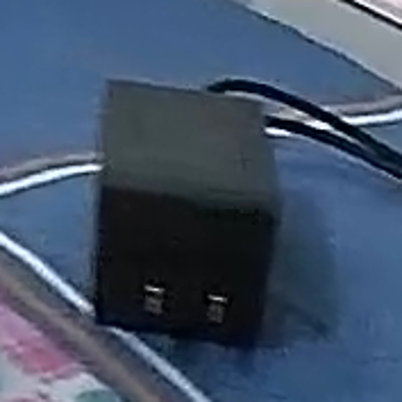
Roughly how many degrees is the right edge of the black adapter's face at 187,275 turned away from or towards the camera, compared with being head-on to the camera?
0°
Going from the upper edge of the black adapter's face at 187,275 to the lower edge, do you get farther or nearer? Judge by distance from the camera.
farther
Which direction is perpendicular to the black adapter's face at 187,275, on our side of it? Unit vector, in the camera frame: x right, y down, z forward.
[0.02, 0.42, -0.91]
